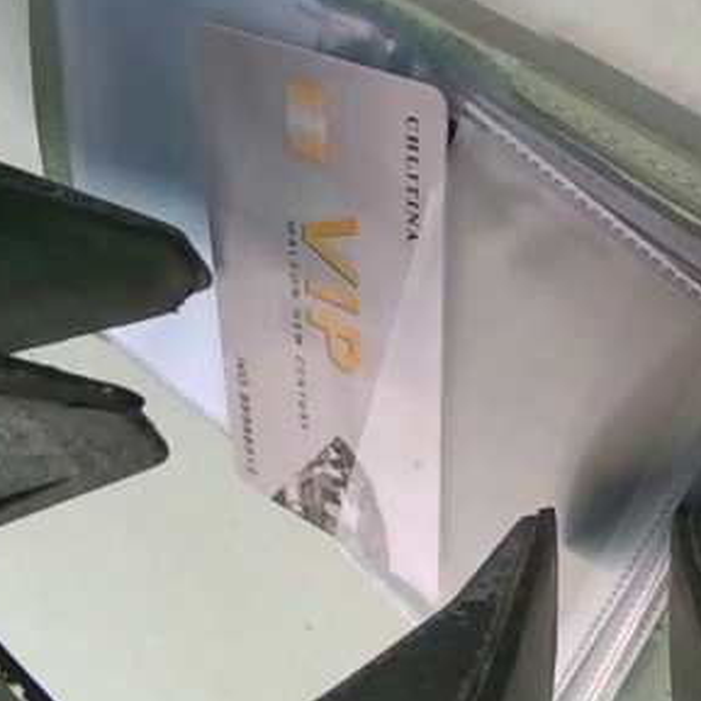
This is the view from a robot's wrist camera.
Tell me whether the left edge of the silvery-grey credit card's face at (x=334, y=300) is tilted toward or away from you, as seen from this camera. Away
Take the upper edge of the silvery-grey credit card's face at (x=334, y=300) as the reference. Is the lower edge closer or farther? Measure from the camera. Farther
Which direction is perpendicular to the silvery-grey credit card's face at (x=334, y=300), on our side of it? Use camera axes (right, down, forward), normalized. x=-0.73, y=0.32, z=-0.61
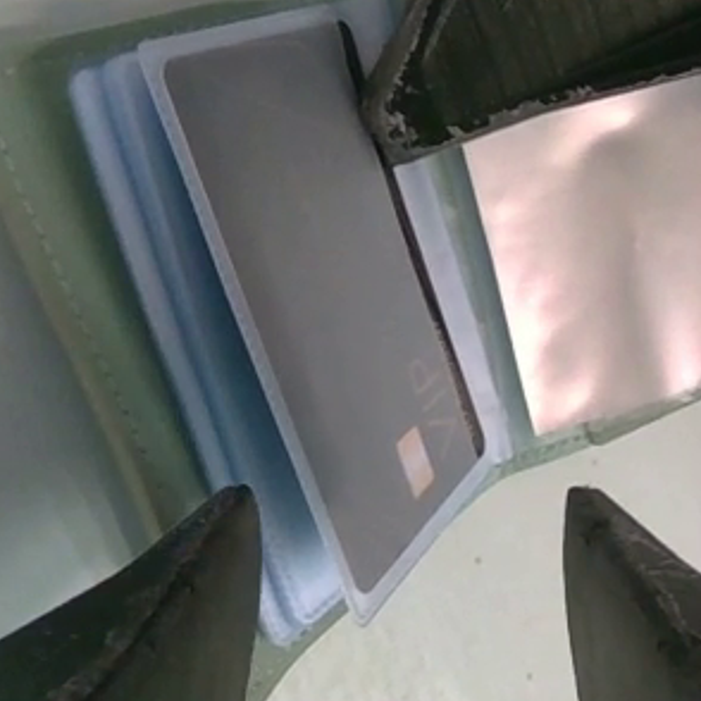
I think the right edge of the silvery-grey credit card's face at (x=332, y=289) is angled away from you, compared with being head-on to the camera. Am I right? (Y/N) Y
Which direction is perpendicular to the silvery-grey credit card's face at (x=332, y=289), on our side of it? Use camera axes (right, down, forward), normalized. x=0.77, y=-0.12, z=-0.62
